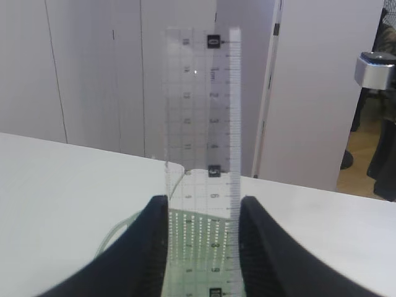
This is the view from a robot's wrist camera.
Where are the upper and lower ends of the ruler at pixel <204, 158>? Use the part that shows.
<203, 28> and <205, 296>
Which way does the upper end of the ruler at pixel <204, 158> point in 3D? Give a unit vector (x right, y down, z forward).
[-0.01, -0.99, -0.15]
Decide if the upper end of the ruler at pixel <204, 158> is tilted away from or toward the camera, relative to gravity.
Away
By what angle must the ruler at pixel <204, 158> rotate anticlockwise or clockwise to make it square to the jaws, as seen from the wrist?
Turn it 1° clockwise
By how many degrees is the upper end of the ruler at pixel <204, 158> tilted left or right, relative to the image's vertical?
0°
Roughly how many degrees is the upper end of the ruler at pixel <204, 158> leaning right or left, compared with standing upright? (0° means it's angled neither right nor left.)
3° left
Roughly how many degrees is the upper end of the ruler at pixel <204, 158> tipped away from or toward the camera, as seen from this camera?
13° toward
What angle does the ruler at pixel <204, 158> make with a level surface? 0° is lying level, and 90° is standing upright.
74°
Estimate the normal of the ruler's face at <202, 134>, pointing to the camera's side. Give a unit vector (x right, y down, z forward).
[0.04, 0.15, -0.99]
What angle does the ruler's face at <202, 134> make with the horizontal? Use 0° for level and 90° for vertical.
74°
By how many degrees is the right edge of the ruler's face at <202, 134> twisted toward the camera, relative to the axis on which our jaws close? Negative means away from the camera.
-3
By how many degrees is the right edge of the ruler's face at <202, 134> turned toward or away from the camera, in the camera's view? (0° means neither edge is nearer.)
3° away
